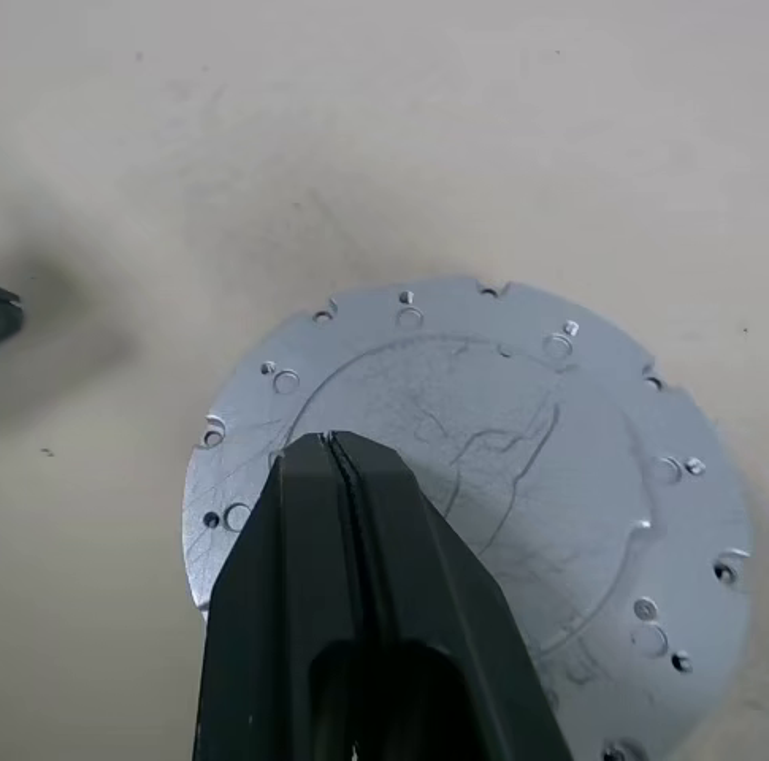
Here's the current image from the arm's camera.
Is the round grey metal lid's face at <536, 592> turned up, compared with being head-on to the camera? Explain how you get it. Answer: Normal (right, down, forward): [-0.03, -0.49, -0.87]
Result: yes
